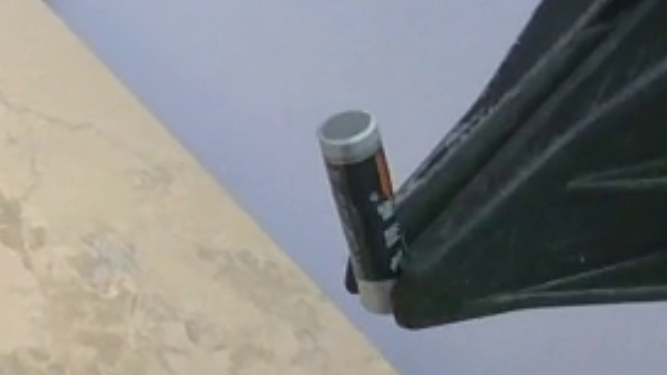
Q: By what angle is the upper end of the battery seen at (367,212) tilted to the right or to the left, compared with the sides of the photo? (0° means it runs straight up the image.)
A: 12 deg to the left
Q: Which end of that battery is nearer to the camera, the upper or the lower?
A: the upper end
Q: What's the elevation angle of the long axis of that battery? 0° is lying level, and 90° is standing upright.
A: 37 deg
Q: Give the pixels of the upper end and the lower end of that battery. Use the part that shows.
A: (345,111) and (388,312)
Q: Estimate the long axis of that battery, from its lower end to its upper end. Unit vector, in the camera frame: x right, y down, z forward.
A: (-0.19, -0.77, -0.61)
